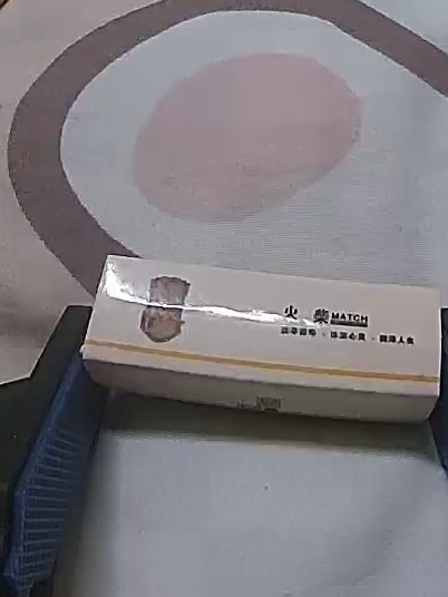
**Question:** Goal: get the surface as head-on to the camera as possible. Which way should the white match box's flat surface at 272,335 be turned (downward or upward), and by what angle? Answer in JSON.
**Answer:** {"turn": "down", "degrees": 22}

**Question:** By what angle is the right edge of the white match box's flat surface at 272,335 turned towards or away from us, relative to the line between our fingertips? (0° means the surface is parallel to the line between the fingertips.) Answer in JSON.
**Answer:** {"direction": "none", "degrees": 0}

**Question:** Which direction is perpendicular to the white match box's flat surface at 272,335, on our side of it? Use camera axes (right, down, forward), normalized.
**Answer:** x=-0.05, y=-0.42, z=-0.90

